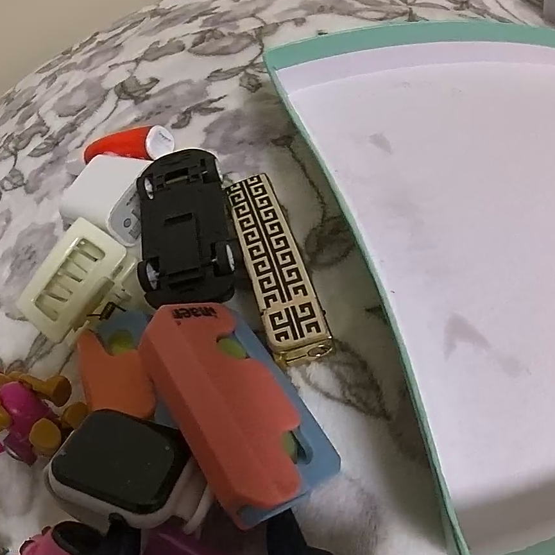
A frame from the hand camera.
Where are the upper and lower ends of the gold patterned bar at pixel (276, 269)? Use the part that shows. (244, 178) and (304, 362)
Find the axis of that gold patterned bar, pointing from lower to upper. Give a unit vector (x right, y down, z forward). (-0.24, -0.81, 0.54)
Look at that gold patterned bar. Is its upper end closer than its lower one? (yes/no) No.
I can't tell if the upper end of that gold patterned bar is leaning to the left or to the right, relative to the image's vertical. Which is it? Left.
